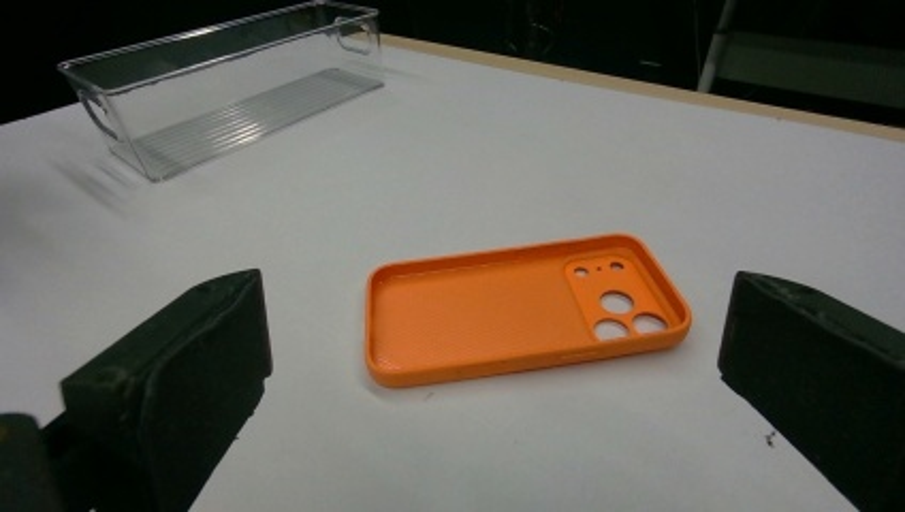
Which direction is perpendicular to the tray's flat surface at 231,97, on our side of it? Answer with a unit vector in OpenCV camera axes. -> (0.78, 0.43, -0.46)
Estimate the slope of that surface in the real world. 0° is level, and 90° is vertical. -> 86 deg
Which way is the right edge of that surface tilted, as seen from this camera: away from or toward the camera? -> away
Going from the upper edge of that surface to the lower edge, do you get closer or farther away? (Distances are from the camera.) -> farther away
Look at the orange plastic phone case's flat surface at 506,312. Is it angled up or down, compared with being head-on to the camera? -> up
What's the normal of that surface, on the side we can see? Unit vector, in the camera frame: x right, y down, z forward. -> (-0.05, -0.75, -0.66)
